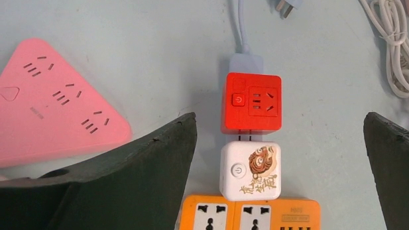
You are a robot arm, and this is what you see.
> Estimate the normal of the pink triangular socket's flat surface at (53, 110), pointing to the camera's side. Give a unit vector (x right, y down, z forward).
x=0.13, y=-0.27, z=-0.95
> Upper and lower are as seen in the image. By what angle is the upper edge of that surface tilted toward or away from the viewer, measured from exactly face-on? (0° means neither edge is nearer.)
18 degrees away
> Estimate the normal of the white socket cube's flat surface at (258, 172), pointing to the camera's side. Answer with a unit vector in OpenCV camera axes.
x=0.03, y=-0.15, z=-0.99
